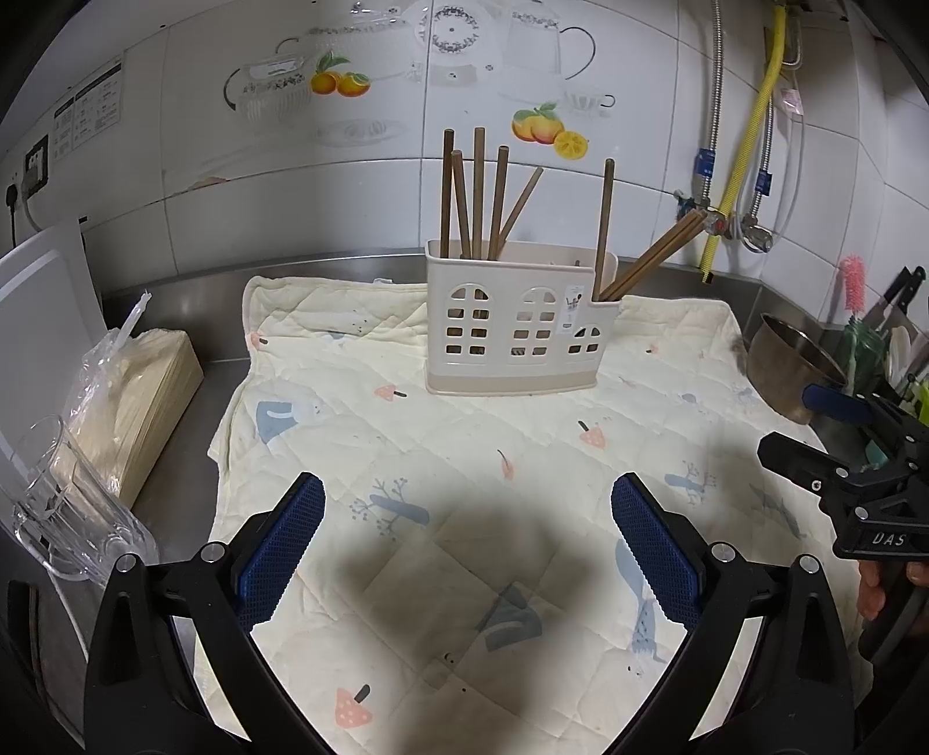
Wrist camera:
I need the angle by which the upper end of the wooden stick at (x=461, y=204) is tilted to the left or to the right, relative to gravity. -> to the left by 8°
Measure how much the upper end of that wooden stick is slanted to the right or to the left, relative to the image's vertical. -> to the left by 6°
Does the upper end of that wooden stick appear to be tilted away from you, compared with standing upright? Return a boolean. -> false
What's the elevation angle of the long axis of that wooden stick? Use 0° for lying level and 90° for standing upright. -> 66°
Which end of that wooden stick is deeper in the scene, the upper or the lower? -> the lower end
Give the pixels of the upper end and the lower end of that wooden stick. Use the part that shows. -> (x=456, y=149) and (x=466, y=259)
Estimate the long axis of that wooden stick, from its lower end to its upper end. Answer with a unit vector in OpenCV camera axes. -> (-0.08, -0.51, -0.86)
